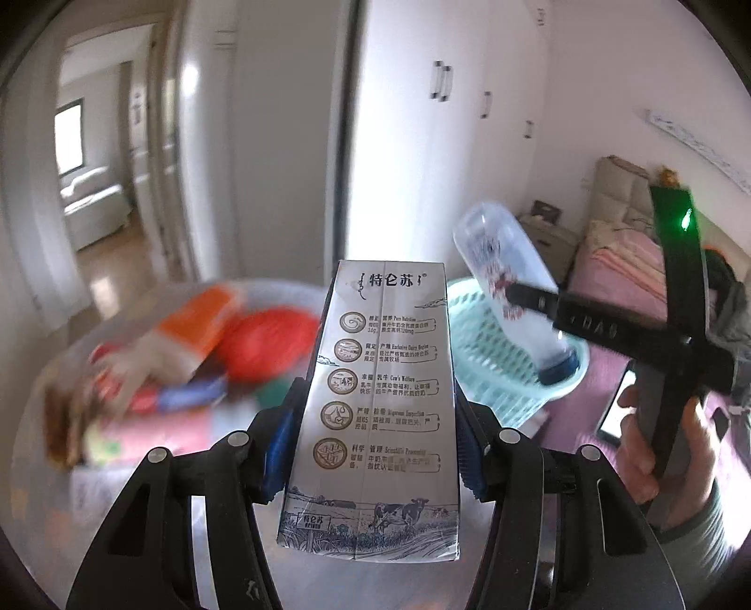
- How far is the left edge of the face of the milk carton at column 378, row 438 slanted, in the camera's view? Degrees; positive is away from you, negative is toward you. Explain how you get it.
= Normal (right, down, forward): [-0.03, -0.67, -0.74]
Result: 1
